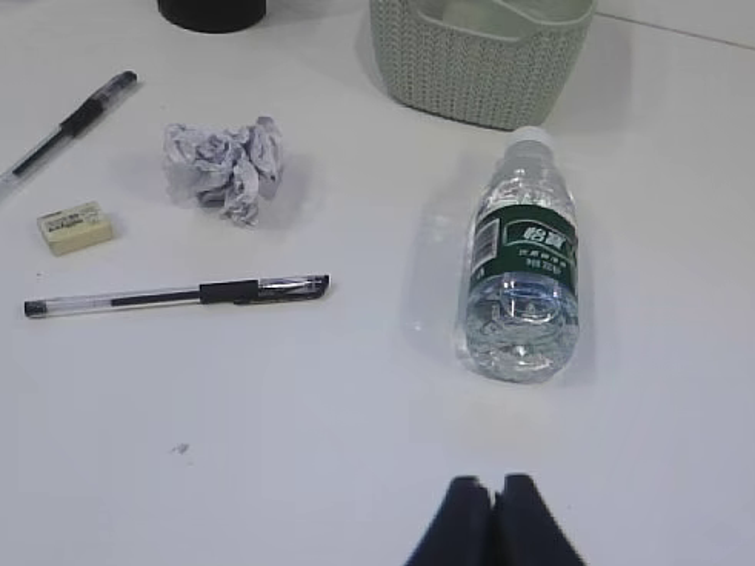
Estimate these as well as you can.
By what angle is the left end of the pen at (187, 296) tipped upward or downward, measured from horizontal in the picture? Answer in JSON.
{"direction": "down", "degrees": 4}
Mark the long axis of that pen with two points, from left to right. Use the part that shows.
(24, 308) and (329, 285)
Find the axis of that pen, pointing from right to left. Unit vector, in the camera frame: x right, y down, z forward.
[-0.99, 0.08, -0.06]
